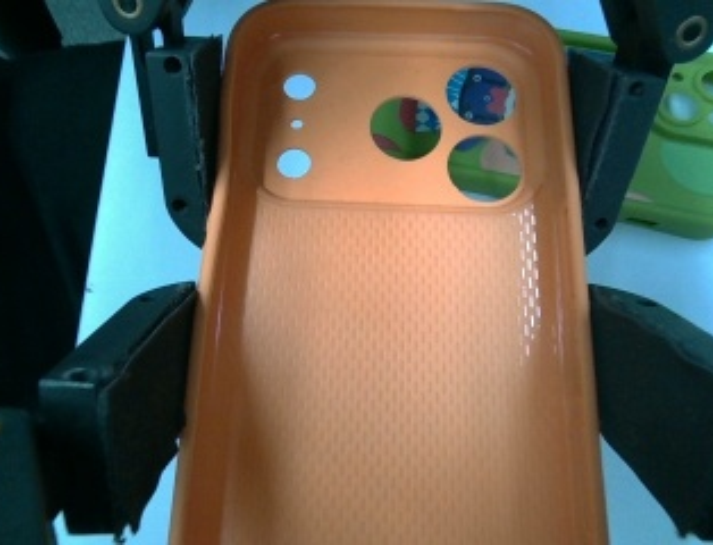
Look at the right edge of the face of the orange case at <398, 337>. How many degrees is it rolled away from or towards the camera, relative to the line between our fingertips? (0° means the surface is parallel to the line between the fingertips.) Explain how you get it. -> Normal (right, down, forward): x=0.00, y=-0.25, z=-0.97
Line between the fingertips: x=1.00, y=0.01, z=0.04
Result: 3° towards the camera.
